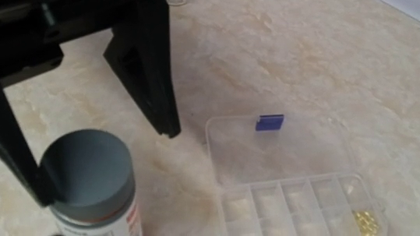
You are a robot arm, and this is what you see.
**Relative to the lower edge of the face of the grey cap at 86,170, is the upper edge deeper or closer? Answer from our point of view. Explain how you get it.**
Normal (right, down, forward): [0.12, -0.61, -0.78]
Result: deeper

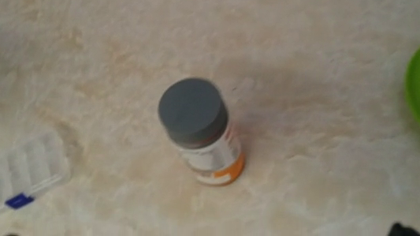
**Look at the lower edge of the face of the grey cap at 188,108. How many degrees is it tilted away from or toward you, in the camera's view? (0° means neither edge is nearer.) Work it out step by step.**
Normal (right, down, forward): [-0.23, -0.47, -0.85]
Result: 30 deg toward

